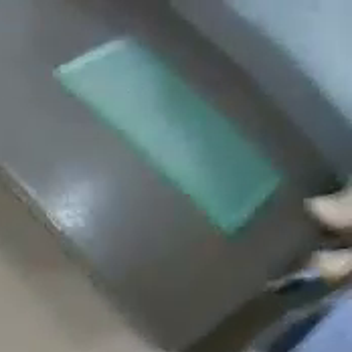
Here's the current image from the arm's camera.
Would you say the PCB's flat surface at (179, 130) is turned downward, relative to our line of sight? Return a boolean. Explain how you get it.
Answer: Normal (right, down, forward): (0.40, -0.65, -0.65)
Result: False
